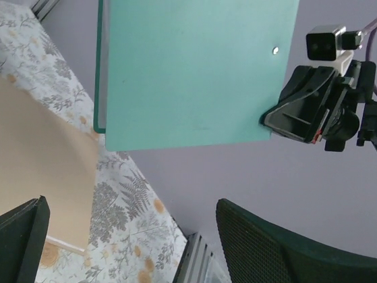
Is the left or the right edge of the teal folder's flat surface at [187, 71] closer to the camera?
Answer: the left edge
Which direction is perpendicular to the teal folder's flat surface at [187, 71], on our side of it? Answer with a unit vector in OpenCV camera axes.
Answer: x=0.62, y=0.26, z=-0.74
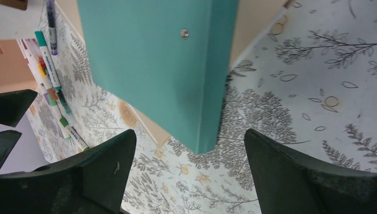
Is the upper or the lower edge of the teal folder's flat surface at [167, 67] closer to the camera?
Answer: the upper edge
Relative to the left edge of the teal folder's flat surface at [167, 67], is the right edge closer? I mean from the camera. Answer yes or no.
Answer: yes
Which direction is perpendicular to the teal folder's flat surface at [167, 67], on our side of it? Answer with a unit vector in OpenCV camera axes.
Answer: x=-0.73, y=0.30, z=-0.61
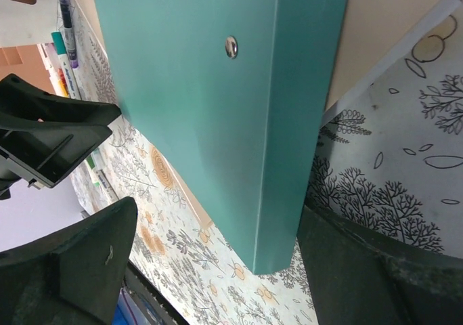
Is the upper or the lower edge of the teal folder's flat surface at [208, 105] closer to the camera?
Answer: the upper edge
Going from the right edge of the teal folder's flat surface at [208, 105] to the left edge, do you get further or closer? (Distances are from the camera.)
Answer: further
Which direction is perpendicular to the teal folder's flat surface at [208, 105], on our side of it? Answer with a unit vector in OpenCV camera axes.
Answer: x=-0.83, y=0.31, z=-0.46
